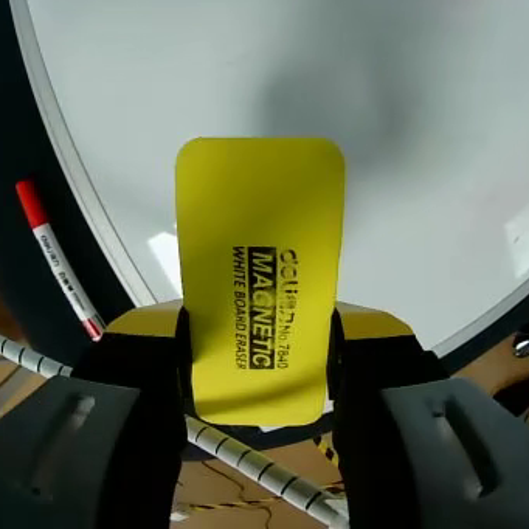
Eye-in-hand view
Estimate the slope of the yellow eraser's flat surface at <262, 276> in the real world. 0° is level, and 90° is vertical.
5°

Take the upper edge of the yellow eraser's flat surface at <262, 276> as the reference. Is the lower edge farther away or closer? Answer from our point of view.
Farther away

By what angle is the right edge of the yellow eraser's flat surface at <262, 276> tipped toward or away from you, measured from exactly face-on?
Toward by 1°

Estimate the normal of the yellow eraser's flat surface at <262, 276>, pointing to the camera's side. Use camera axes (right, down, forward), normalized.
(-0.01, 0.31, -0.95)

